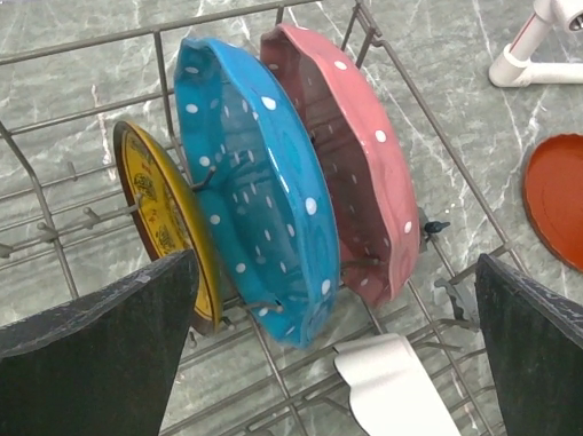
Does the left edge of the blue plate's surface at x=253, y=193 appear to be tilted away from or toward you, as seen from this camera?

away

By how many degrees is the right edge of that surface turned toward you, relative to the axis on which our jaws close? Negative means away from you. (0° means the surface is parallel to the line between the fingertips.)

55

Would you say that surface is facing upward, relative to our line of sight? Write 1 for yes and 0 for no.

0

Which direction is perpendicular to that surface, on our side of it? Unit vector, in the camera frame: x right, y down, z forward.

x=-0.88, y=0.31, z=-0.36

